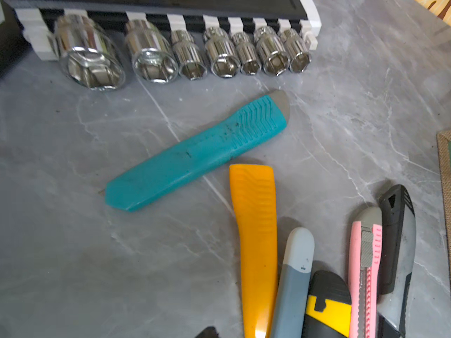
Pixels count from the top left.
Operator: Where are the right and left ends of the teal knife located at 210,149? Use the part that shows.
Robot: 291,104 and 108,205
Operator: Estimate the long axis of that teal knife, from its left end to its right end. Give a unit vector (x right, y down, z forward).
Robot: (0.82, -0.53, 0.21)
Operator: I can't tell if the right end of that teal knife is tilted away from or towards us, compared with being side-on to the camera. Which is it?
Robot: away
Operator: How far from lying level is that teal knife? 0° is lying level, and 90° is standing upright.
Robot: 3°
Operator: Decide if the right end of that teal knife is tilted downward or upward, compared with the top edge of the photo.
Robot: up
